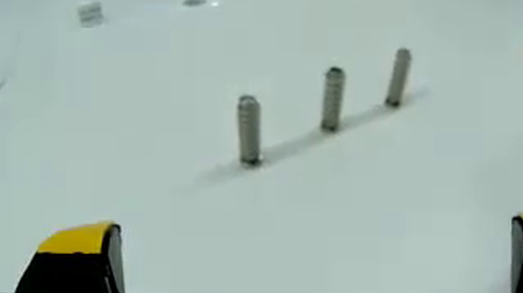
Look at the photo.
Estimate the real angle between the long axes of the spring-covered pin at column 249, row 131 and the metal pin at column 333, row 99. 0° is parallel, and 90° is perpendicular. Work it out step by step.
Ends: lower column 250, row 166; upper column 249, row 95
Axis, upper to lower (right, down, forward): (-0.01, 0.73, 0.69)
Other ends: upper column 336, row 67; lower column 329, row 132
Other axis, lower to upper: (-0.03, -0.73, -0.69)
Result: 2 deg.
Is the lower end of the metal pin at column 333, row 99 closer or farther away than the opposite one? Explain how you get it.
Ends: lower column 329, row 132; upper column 336, row 67
Axis, upper to lower (right, down, forward): (0.03, 0.73, 0.69)
Result: Farther away.
